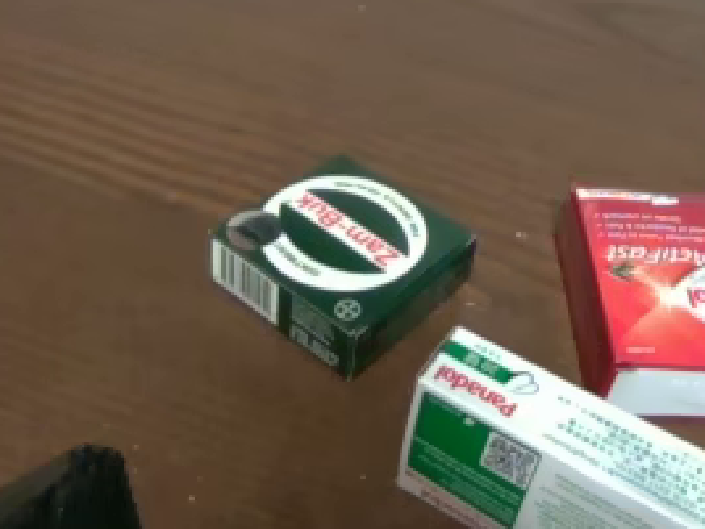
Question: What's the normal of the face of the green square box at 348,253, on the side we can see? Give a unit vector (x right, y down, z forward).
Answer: [0.12, -0.68, -0.72]

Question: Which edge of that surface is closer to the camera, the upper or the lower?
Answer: Lower.

